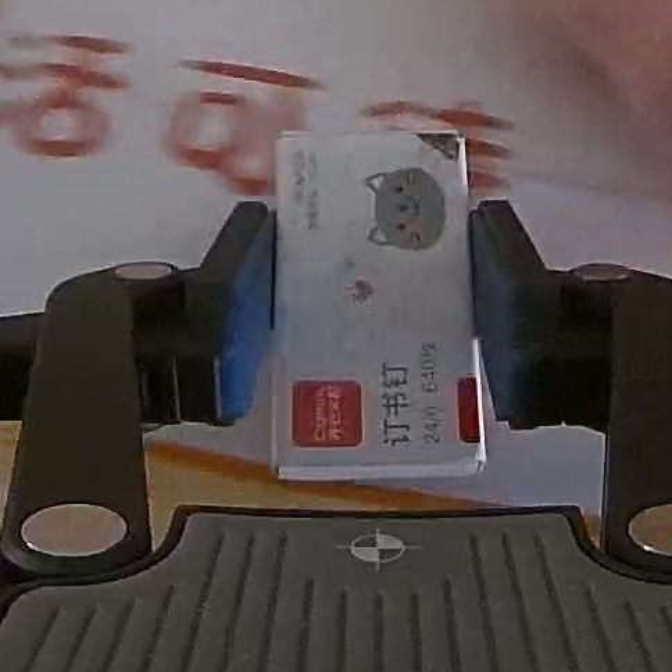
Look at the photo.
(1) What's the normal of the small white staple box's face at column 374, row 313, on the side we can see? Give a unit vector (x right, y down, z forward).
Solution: x=-0.02, y=-0.24, z=-0.97
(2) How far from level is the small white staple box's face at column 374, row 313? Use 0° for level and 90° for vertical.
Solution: 2°.
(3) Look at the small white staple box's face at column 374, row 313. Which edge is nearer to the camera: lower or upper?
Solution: The lower edge.
